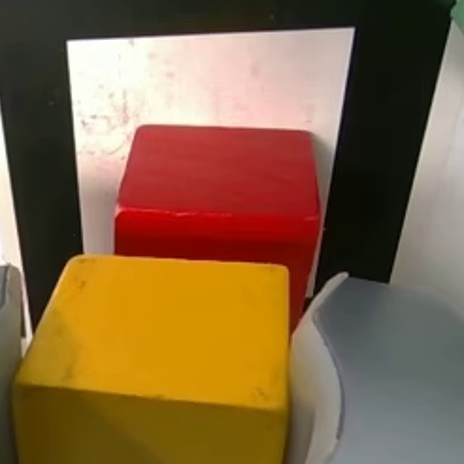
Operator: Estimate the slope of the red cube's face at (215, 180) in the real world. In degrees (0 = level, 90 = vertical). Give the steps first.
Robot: Normal (right, down, forward): x=0.09, y=-0.84, z=-0.53
Up: x=0.00, y=0.53, z=-0.85
Result: 89°
